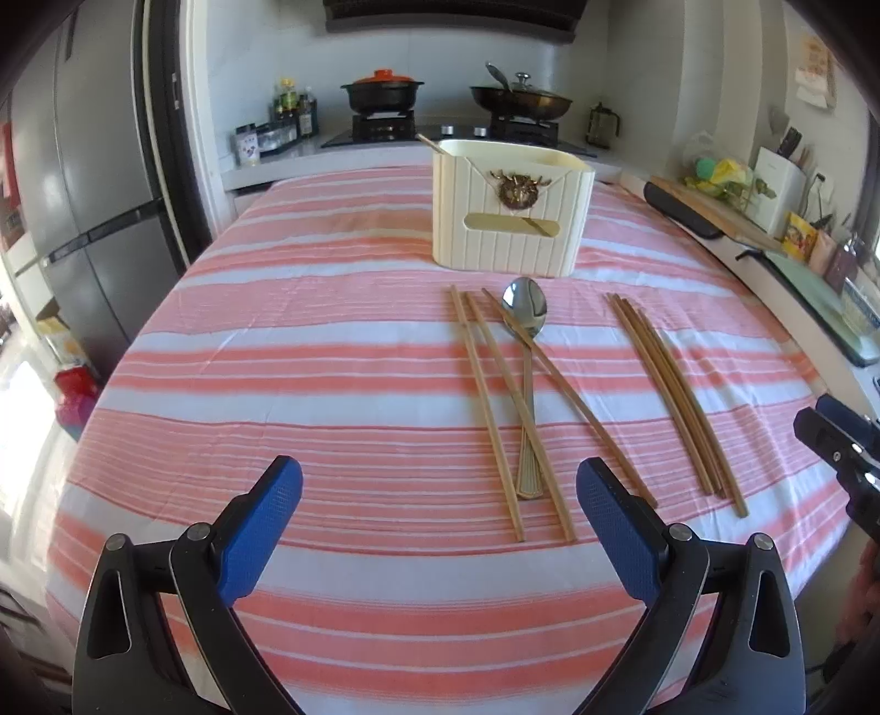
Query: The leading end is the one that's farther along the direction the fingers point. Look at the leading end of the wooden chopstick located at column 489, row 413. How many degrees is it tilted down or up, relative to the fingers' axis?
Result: up by 30 deg
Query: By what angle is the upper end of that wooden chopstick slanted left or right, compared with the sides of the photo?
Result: left by 15 deg
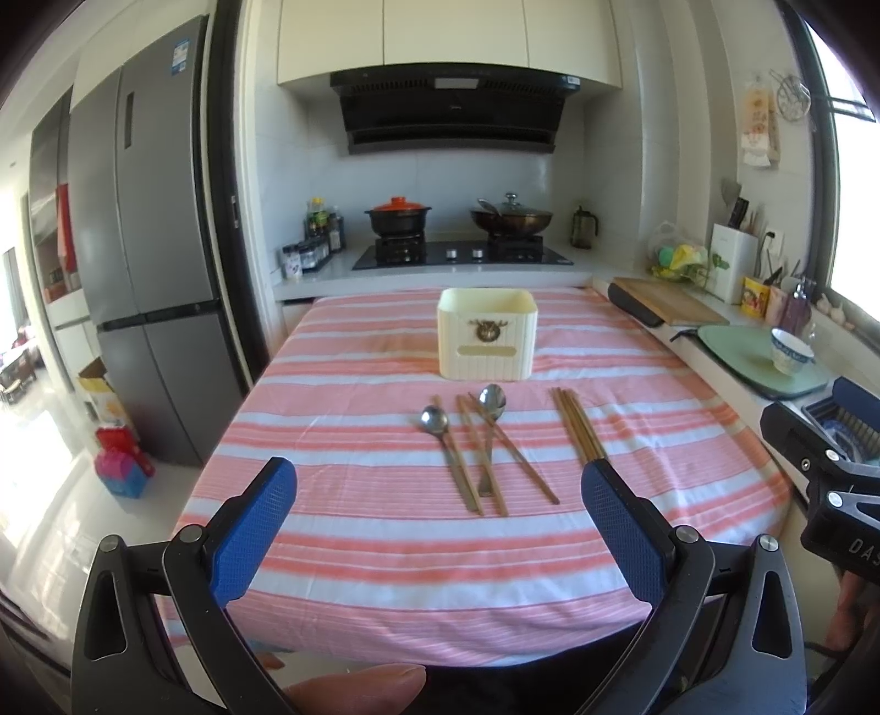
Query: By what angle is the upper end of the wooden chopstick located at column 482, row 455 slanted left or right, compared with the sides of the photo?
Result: left by 22 deg
